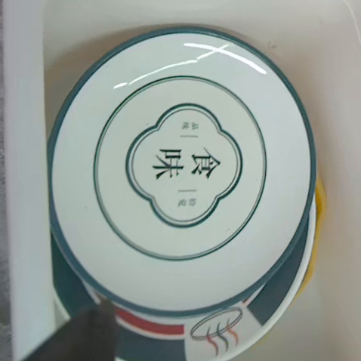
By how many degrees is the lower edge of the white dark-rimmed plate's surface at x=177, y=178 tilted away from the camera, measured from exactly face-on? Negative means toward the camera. -6
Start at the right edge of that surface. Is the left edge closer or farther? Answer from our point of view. Closer
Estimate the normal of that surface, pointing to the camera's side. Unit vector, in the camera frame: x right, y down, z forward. (0.26, -0.09, -0.96)
